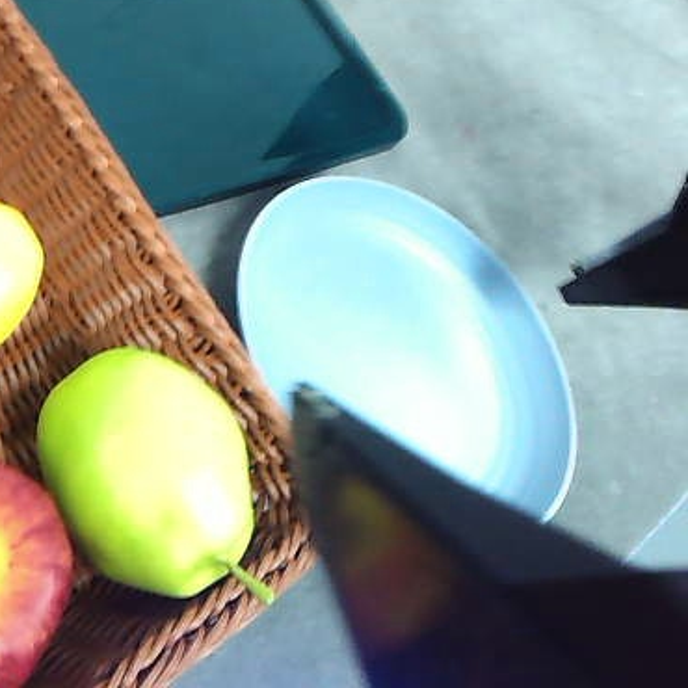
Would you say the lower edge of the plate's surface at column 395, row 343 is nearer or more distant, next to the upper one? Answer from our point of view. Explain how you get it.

Normal (right, down, forward): [0.59, -0.39, -0.71]
Result: nearer

